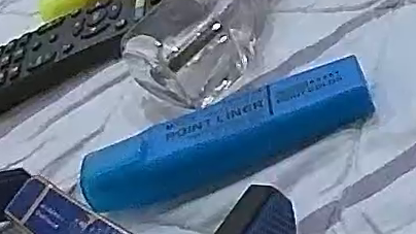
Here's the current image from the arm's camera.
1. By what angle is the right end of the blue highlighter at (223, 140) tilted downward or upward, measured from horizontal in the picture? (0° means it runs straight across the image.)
Up by 22 deg
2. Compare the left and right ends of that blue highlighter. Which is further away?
Left
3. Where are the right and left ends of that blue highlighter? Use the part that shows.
(365, 82) and (83, 198)
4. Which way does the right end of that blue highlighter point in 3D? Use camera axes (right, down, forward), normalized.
x=0.90, y=-0.37, z=-0.25
